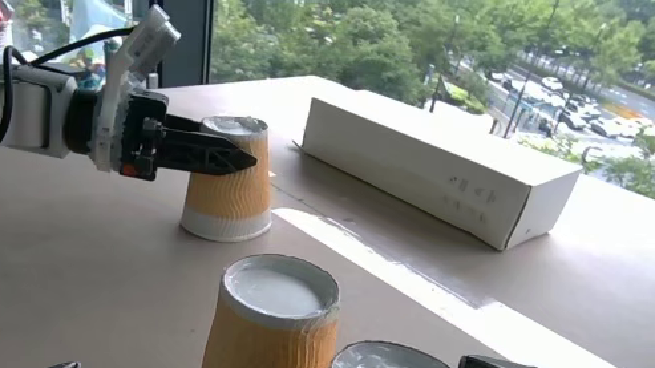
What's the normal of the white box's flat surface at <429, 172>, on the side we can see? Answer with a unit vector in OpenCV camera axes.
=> [-0.69, 0.16, -0.70]
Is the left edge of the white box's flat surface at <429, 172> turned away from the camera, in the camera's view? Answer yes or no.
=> Yes
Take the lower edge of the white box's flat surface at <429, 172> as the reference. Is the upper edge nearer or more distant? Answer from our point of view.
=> Nearer
